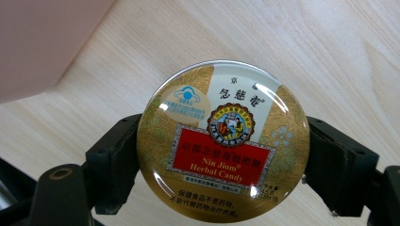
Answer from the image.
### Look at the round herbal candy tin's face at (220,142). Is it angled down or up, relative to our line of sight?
down

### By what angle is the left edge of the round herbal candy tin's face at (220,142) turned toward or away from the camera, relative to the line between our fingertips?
1° away

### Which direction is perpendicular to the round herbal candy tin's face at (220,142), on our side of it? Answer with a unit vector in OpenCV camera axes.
x=-0.02, y=0.22, z=-0.98

